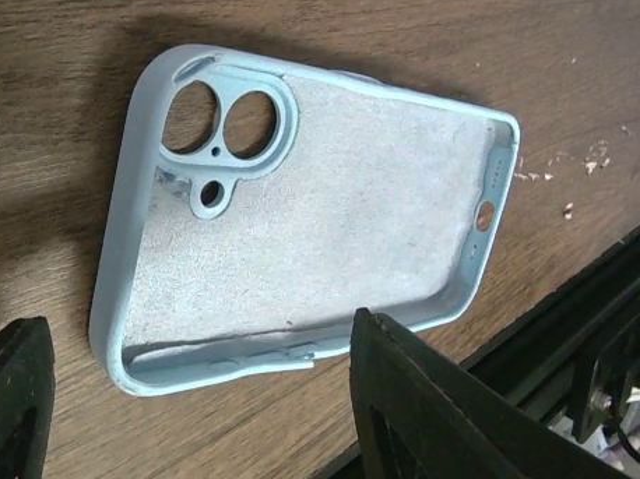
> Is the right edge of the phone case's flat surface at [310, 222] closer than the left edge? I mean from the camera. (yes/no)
no
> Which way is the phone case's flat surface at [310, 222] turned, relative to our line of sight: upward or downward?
down
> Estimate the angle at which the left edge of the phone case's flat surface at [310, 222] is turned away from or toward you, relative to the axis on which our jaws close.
toward by 35 degrees
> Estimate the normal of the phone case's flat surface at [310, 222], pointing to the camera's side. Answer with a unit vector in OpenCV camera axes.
[0.72, 0.35, -0.60]
